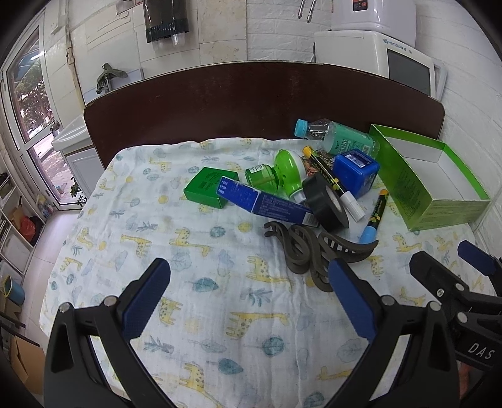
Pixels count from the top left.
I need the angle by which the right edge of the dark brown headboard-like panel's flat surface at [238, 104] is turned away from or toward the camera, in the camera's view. 4° toward the camera
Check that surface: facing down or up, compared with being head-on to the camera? Down
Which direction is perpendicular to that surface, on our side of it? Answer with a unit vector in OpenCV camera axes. [0.00, 0.68, -0.73]
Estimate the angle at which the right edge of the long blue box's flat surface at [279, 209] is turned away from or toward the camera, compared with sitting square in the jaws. 37° away from the camera
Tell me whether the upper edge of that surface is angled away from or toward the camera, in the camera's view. Toward the camera
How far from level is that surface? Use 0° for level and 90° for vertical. 73°
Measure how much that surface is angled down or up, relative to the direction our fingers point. 7° down
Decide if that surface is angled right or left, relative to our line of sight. Right
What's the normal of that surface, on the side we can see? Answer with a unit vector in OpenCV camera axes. [0.61, 0.30, -0.74]
